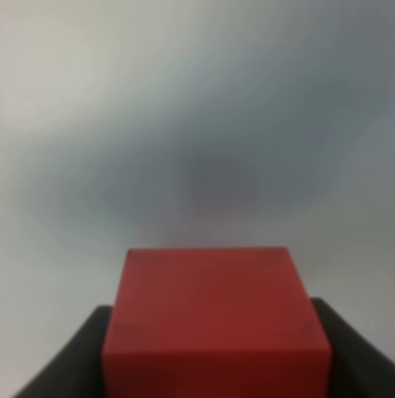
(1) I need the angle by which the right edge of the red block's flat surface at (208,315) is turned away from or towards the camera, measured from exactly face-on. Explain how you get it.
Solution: Normal (right, down, forward): (0.00, -0.91, -0.42)
Result: 2° away
